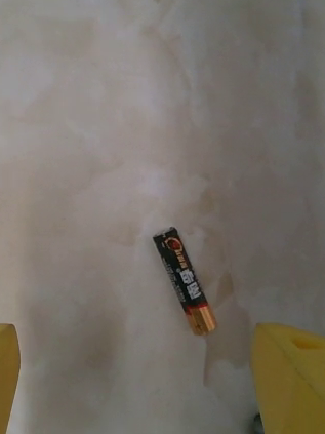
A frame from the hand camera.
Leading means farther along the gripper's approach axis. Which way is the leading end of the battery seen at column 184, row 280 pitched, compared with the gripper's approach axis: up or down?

up

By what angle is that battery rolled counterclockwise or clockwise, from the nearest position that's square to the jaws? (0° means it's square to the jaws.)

counterclockwise by 25 deg

